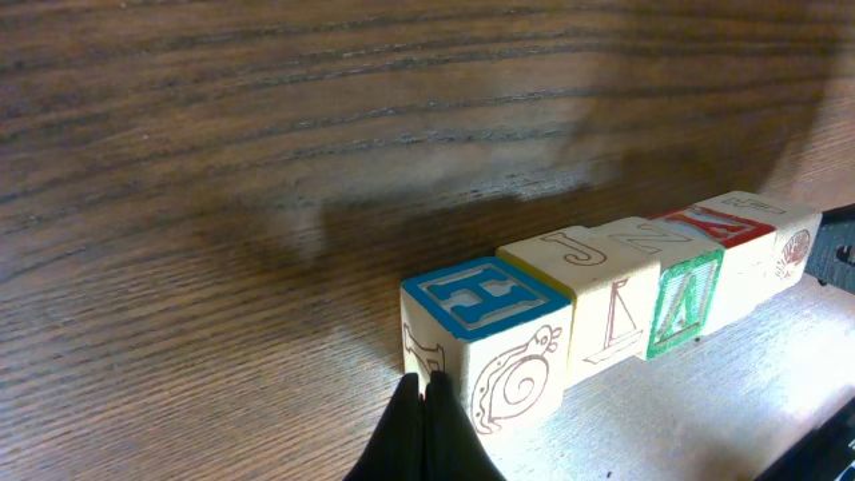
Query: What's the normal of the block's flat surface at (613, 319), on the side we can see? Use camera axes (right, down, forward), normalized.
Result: (0.48, 0.30, -0.83)
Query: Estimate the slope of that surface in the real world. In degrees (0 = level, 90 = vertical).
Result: 1 deg
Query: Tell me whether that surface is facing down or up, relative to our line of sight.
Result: Down
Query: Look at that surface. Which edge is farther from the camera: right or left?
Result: The right edge
